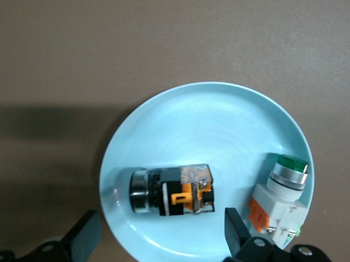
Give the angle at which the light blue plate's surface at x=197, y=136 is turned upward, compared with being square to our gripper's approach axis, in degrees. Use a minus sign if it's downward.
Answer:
-6
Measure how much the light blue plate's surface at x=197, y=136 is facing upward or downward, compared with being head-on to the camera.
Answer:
12 degrees downward
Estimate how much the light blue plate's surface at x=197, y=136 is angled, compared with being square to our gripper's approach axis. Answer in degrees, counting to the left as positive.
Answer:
-2
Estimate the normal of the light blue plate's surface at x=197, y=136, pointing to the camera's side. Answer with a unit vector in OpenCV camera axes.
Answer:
[0.02, 0.18, -0.98]
